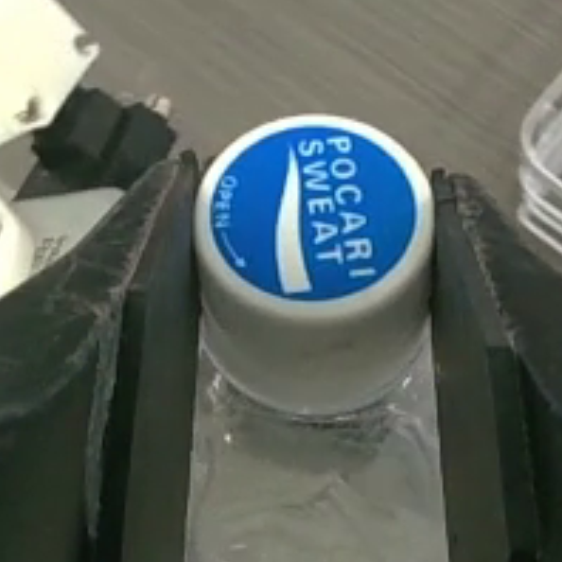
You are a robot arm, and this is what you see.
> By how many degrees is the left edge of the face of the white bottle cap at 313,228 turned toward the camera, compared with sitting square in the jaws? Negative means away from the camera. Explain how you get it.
Normal (right, down, forward): x=0.00, y=-0.46, z=-0.89
Line between the fingertips: x=1.00, y=0.01, z=-0.05
Result: 2
